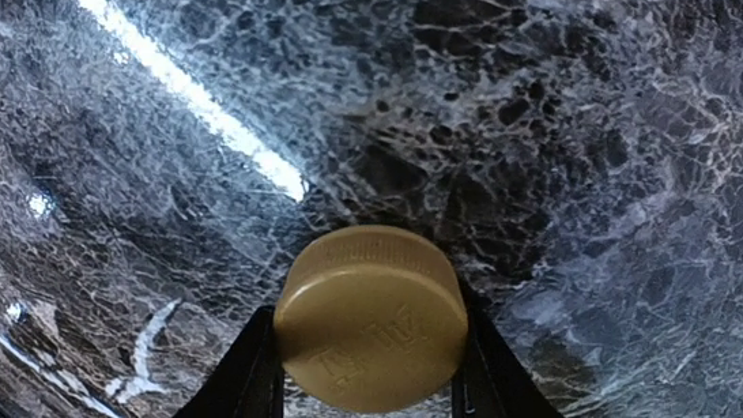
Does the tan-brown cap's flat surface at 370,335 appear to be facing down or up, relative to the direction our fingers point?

up

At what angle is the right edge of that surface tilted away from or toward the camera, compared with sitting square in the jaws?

3° toward

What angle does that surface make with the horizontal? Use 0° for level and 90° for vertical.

6°

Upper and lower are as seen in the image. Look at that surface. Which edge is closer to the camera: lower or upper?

upper

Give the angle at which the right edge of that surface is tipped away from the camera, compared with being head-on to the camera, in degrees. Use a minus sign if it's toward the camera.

-4

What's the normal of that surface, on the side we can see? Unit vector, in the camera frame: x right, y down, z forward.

x=-0.05, y=0.41, z=-0.91

